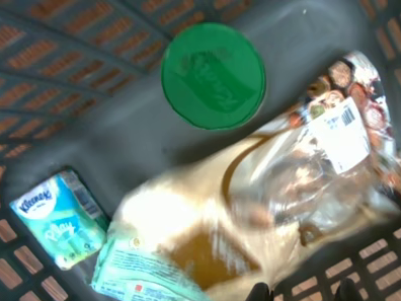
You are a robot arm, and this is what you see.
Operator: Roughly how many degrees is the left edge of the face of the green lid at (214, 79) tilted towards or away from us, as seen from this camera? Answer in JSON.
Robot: {"direction": "away", "degrees": 7}
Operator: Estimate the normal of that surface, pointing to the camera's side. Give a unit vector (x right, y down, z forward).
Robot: x=-0.15, y=0.20, z=-0.97
